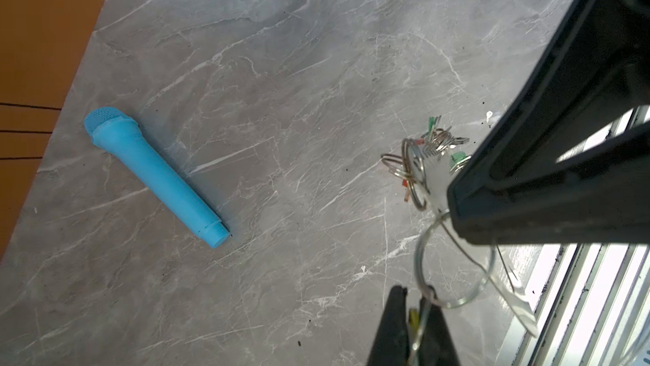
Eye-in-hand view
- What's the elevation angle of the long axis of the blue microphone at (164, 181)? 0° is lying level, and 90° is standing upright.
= 3 deg
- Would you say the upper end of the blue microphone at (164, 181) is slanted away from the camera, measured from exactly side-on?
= Yes
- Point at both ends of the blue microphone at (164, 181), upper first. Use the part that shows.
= (94, 110) and (223, 242)
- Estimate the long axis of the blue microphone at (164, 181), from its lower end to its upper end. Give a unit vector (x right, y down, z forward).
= x=-0.72, y=-0.68, z=0.14
